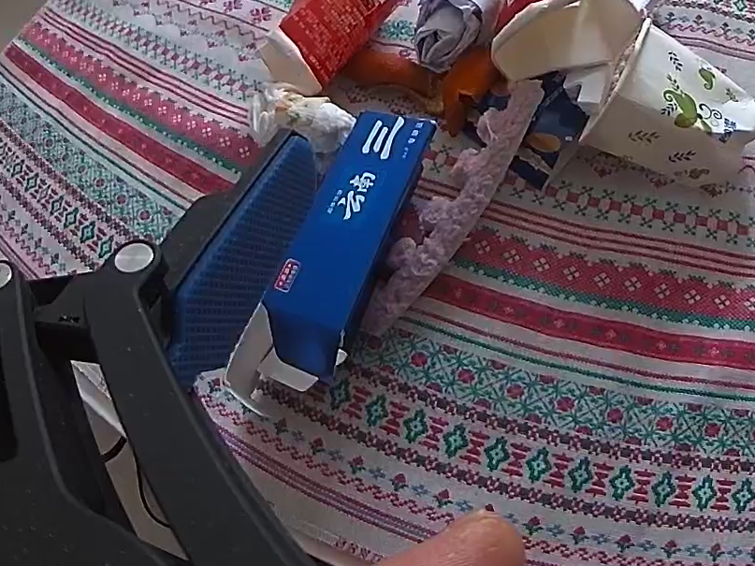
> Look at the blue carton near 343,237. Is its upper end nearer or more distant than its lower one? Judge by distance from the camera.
more distant
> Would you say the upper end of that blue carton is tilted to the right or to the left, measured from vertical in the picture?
to the right
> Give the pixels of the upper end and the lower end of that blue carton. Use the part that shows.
400,106 and 290,366
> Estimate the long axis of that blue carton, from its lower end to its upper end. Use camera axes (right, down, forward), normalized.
x=0.34, y=-0.88, z=0.33
